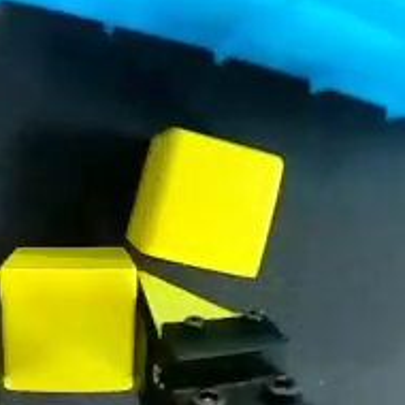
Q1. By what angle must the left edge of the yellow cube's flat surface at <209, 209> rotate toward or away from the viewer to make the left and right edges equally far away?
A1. turn it away from the viewer by 17°

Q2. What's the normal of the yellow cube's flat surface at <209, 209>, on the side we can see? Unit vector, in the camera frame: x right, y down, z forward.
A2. [0.28, 0.10, -0.96]

